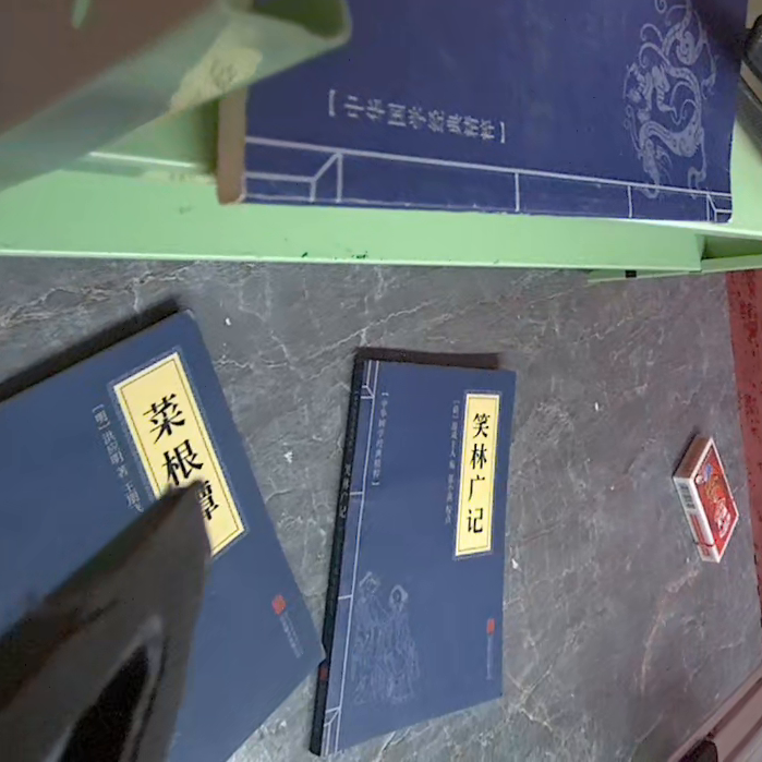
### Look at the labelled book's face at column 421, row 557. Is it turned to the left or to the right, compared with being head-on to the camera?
right

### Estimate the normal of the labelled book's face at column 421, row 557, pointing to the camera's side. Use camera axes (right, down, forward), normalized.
x=0.60, y=0.03, z=-0.80

